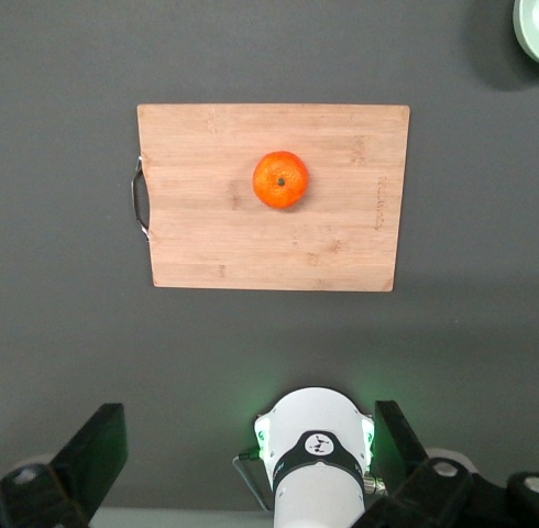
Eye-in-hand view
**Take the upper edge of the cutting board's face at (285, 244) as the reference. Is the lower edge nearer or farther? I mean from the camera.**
farther

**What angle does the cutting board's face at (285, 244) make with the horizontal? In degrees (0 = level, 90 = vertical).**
1 degree

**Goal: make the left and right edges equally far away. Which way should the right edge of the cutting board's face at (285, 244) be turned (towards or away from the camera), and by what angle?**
turn it away from the camera by 1 degree

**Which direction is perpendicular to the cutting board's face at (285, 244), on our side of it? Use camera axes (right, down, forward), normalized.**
x=-0.06, y=0.32, z=-0.95

